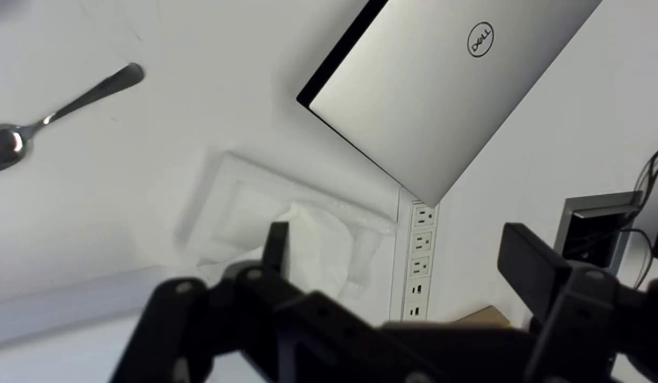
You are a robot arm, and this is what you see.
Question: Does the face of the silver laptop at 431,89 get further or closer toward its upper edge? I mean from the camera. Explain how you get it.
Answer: Normal (right, down, forward): [0.37, 0.43, -0.82]
Result: closer

